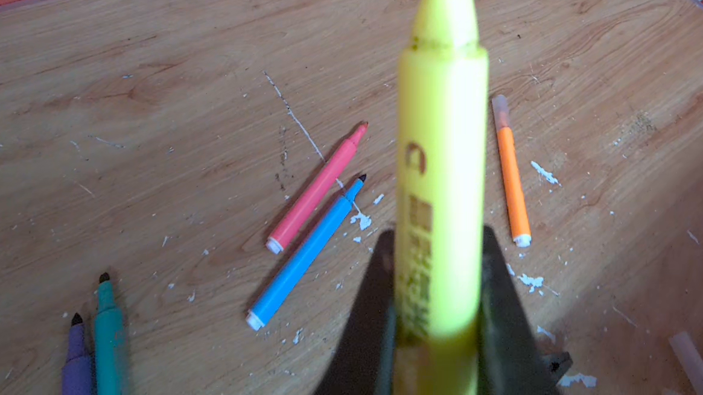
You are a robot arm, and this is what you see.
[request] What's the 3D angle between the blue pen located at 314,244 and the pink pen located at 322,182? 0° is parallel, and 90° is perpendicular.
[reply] 2 degrees
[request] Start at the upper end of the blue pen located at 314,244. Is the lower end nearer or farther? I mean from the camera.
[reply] Nearer
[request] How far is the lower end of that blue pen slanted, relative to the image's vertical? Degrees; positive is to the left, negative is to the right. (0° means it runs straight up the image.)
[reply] 37
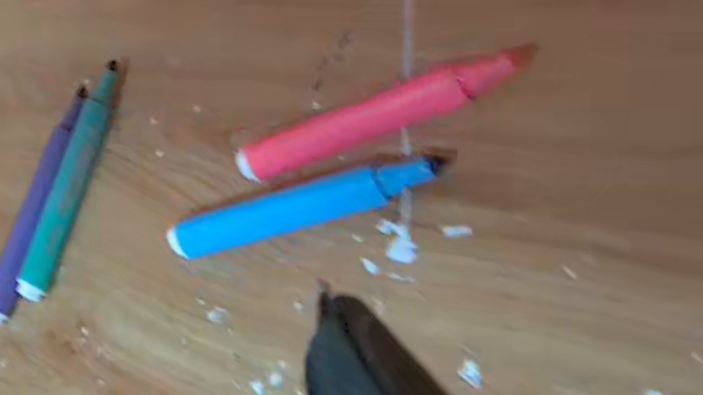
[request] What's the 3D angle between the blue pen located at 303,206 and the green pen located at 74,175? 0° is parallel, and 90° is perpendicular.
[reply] 63 degrees
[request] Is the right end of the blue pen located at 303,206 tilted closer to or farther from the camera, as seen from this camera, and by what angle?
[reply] Closer by 23 degrees
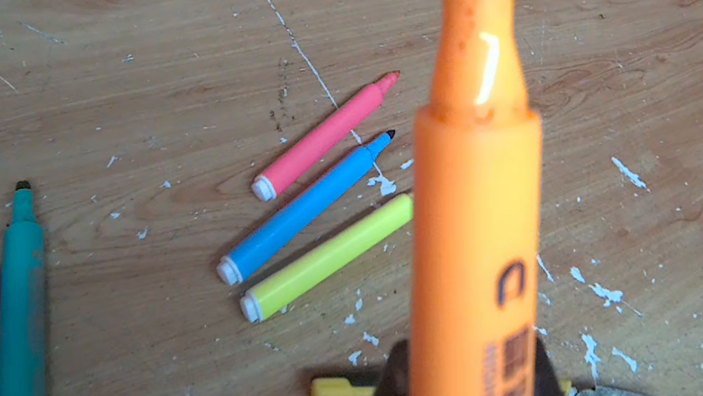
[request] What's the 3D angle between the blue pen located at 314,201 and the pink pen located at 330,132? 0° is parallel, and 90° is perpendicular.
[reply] 3 degrees
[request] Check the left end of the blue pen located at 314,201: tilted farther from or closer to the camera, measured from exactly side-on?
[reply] Closer
